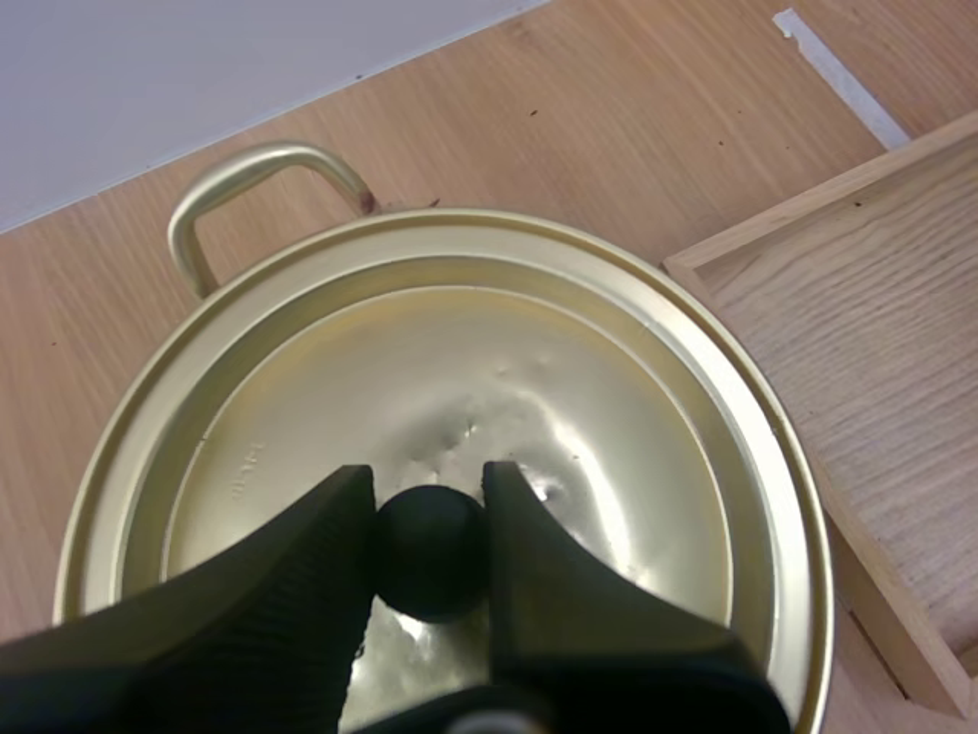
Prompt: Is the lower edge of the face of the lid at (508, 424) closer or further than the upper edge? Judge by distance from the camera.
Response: Closer

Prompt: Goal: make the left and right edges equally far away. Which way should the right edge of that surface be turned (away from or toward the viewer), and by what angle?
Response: 0 degrees

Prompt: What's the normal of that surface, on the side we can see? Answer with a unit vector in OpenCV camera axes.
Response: x=-0.03, y=-0.27, z=-0.96

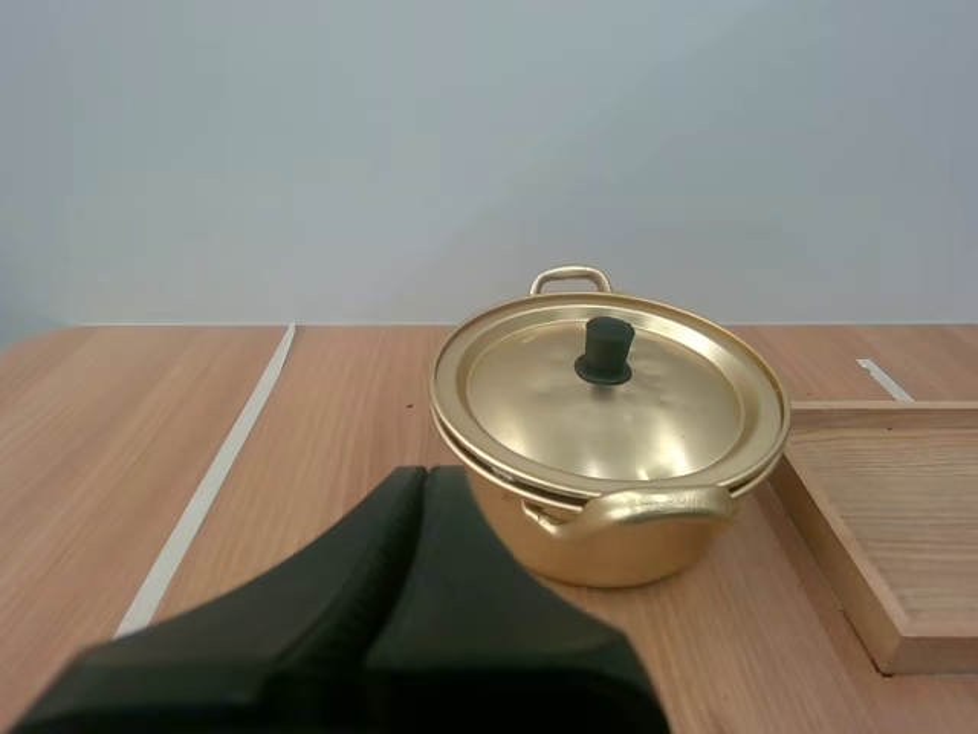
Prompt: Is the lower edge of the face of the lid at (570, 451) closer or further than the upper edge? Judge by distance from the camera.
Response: Closer

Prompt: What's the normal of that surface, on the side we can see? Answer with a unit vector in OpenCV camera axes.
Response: x=0.03, y=-0.84, z=-0.54

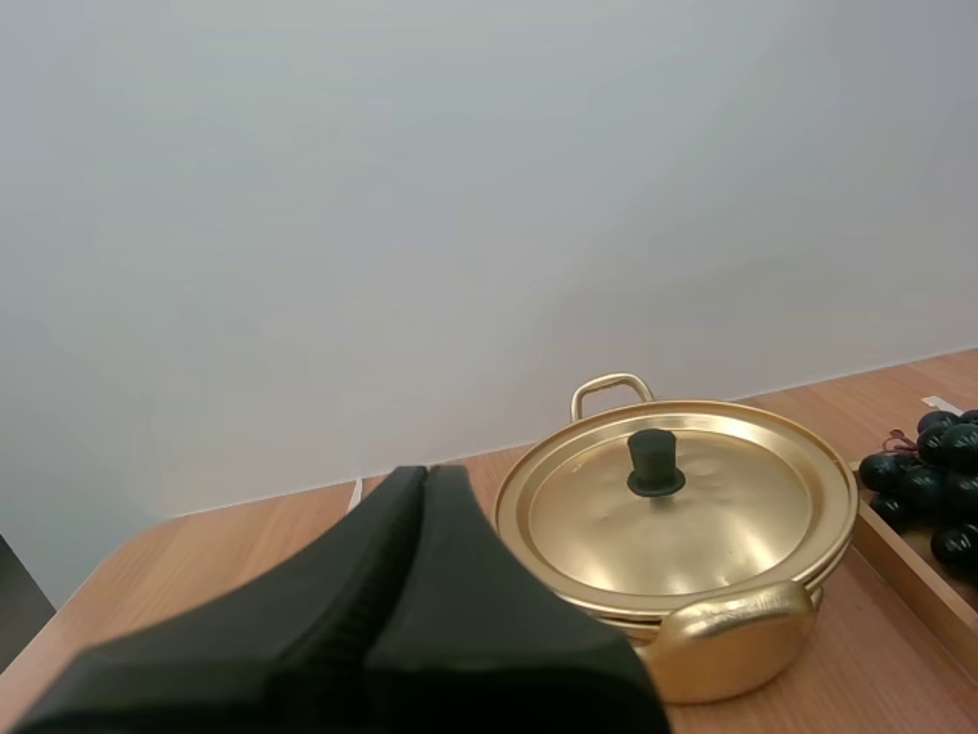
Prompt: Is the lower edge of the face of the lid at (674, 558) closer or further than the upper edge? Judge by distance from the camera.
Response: Closer

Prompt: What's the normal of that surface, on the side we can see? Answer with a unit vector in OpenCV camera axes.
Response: x=-0.19, y=-0.91, z=-0.37

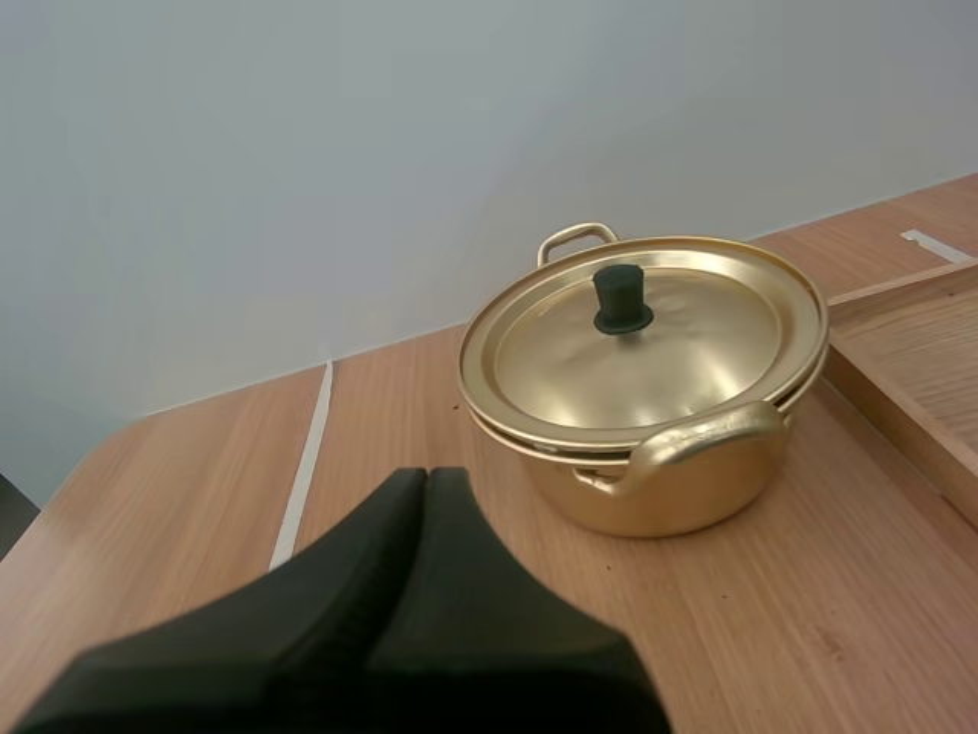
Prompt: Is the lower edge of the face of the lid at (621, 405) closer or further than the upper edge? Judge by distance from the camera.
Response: Closer

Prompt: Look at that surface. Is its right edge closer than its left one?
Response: Yes

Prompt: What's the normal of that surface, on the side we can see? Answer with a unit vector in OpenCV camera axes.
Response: x=-0.26, y=-0.81, z=-0.53

